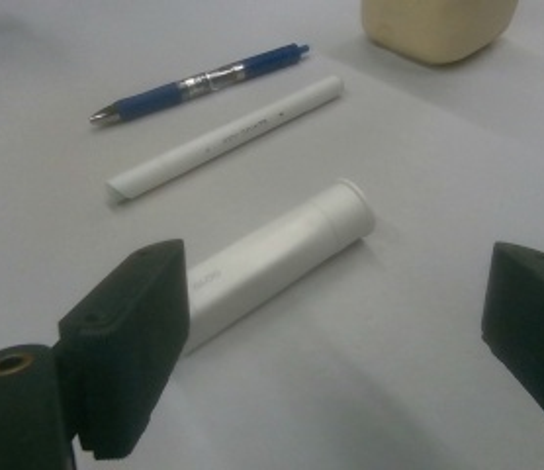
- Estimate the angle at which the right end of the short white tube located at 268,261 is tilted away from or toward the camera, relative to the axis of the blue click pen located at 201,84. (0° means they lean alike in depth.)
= toward by 5 deg
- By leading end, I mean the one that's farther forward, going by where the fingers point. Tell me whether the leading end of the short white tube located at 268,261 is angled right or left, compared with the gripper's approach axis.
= right
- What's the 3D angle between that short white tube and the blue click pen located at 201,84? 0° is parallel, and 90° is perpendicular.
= 7 deg
